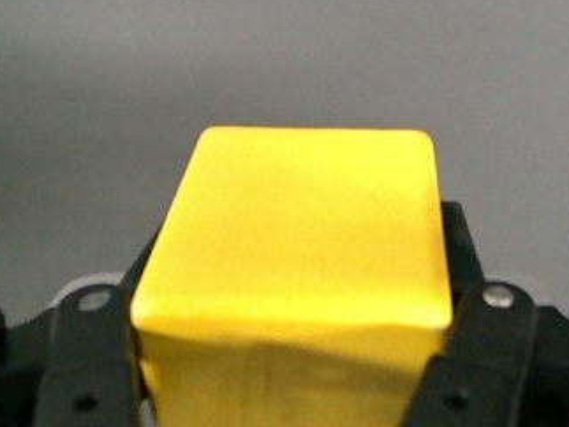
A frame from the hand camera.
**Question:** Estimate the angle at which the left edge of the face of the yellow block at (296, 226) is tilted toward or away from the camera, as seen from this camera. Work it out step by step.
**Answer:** Normal (right, down, forward): [-0.07, -0.76, -0.65]
Result: 5 degrees away from the camera

